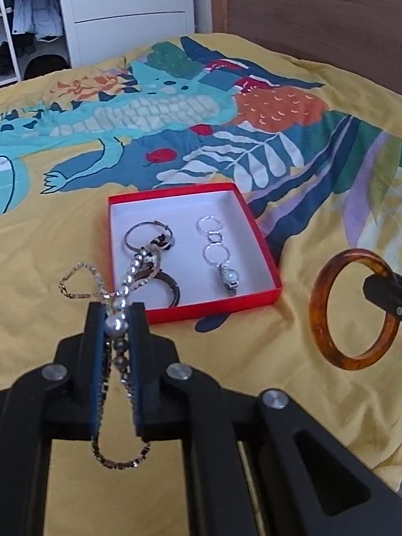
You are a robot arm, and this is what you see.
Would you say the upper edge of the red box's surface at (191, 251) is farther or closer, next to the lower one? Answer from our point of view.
farther
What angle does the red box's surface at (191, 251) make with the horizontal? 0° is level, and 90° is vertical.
2°
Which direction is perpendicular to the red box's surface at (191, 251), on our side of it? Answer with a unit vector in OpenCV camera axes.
x=0.10, y=-0.59, z=-0.80
